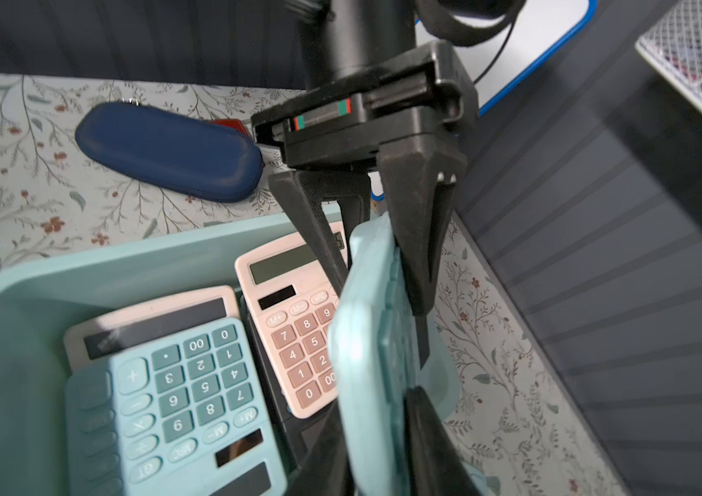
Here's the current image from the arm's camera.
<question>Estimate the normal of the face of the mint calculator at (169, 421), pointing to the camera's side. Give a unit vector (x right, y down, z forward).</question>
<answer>[0.27, -0.47, -0.84]</answer>
